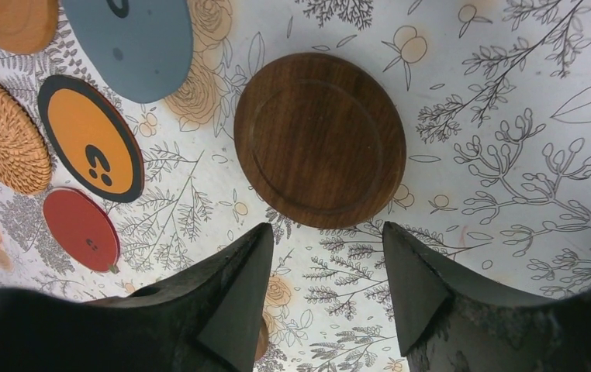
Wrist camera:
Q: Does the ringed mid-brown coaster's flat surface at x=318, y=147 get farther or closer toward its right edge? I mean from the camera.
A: closer
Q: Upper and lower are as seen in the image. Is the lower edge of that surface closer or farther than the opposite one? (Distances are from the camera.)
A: farther
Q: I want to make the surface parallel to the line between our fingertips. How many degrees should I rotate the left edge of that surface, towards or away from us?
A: turn it 19 degrees towards us
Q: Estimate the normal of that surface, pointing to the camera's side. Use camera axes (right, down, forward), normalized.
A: (-0.42, 0.44, -0.79)
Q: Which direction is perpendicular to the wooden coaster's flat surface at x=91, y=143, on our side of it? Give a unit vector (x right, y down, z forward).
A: (-0.42, 0.43, -0.80)
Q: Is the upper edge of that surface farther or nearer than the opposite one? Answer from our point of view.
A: nearer
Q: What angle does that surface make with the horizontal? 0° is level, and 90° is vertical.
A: 0 degrees
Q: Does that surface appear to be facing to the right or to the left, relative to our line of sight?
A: to the left
